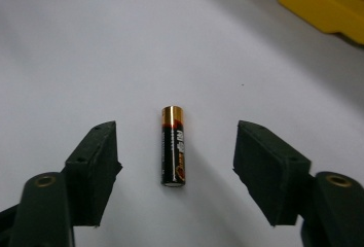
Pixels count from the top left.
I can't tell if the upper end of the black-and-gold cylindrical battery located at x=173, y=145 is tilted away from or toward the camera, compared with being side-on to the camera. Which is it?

Away

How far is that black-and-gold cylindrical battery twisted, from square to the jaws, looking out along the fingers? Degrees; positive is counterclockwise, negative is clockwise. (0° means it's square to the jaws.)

-2

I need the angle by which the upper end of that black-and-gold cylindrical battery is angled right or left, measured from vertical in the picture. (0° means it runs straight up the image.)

0 degrees

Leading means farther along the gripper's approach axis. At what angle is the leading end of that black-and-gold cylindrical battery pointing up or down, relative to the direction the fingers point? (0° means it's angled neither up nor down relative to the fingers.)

48 degrees up

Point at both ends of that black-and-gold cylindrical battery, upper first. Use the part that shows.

x=173, y=106 and x=173, y=186

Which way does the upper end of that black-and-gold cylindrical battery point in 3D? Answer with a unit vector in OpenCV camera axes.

[-0.02, -0.91, 0.40]

